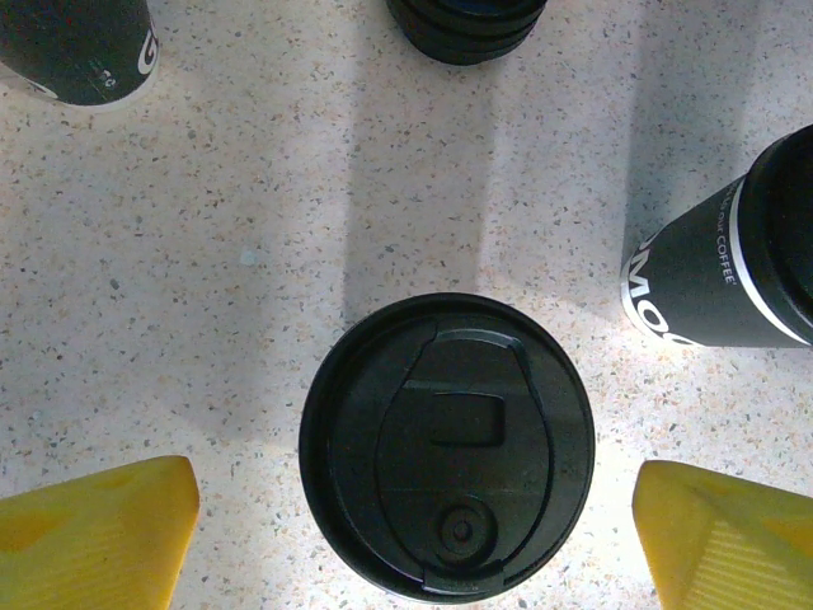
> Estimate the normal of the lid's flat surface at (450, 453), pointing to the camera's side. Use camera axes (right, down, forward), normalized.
(0.17, -0.12, -0.98)
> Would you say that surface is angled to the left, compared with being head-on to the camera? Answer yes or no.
no
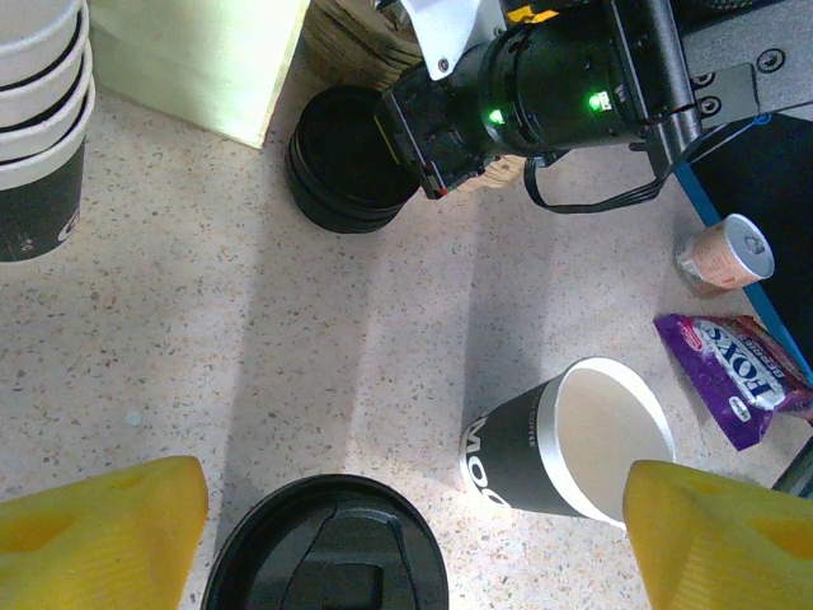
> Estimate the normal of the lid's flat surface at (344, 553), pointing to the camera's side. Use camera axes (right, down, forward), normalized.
(0.48, -0.24, -0.85)
